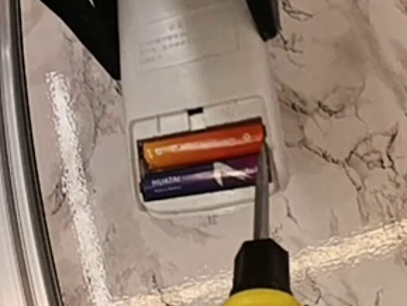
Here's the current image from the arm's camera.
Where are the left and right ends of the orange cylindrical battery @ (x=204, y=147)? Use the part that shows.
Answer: (x=143, y=159) and (x=265, y=134)
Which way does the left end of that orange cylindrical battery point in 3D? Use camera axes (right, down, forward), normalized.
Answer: [-0.95, 0.19, 0.26]
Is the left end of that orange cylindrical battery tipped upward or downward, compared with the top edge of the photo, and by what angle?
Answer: down by 12 degrees
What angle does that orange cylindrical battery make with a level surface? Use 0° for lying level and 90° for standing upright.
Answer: 13 degrees
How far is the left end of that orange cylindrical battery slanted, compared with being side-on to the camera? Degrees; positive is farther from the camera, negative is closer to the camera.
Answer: 15
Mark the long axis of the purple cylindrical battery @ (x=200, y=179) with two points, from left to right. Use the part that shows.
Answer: (x=140, y=188) and (x=260, y=169)
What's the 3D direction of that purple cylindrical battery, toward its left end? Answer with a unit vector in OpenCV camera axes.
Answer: [-0.95, 0.17, 0.25]
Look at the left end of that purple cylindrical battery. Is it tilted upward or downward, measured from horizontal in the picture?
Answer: down
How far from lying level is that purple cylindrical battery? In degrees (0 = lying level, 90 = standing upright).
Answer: 12 degrees
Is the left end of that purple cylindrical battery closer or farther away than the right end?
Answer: farther away
